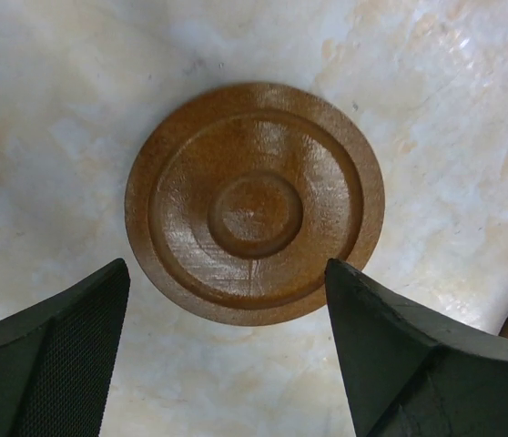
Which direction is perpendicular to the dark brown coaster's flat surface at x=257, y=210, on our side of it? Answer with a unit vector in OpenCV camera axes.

x=0.04, y=0.37, z=-0.93

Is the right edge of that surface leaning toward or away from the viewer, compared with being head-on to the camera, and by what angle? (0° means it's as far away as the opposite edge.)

3 degrees away from the viewer.

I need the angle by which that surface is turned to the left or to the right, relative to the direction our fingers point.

2 degrees to the left.

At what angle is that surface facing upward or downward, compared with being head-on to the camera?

21 degrees downward.

